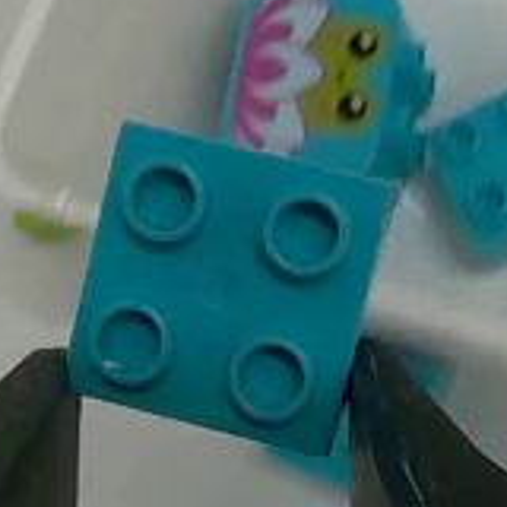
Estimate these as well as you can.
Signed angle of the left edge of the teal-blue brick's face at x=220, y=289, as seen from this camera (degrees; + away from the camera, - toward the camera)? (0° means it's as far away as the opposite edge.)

12

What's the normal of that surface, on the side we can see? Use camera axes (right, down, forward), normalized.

[-0.18, 0.04, -0.98]

